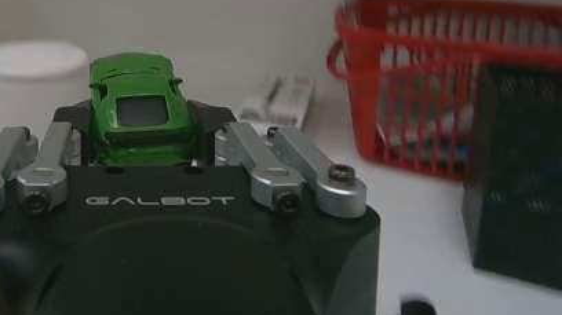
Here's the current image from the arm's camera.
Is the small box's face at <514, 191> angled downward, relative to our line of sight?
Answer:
Yep
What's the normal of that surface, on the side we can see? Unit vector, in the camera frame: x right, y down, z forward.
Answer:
x=-0.21, y=0.42, z=-0.88
